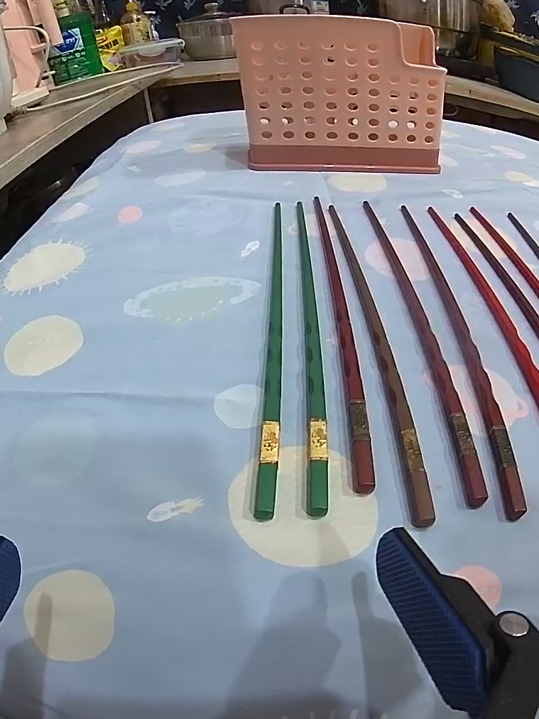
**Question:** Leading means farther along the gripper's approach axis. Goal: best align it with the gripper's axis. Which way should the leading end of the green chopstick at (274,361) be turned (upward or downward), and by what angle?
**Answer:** turn it 37° downward

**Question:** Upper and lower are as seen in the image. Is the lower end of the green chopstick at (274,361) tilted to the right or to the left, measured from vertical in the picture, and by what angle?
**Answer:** 2° to the left

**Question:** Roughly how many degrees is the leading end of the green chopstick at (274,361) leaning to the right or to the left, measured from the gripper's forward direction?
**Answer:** 11° to the right

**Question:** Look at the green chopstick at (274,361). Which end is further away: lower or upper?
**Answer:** the upper end

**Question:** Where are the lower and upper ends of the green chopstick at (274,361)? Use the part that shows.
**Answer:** (263,520) and (277,203)

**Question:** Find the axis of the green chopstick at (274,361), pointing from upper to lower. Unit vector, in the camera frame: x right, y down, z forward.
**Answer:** (-0.04, 0.71, -0.70)

